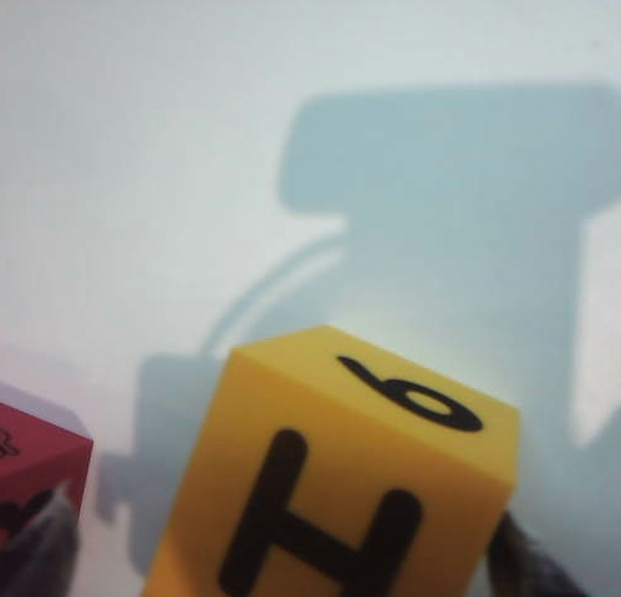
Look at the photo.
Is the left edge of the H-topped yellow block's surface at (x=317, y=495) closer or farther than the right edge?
farther

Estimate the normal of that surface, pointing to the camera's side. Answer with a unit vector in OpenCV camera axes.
(-0.30, 0.06, -0.95)

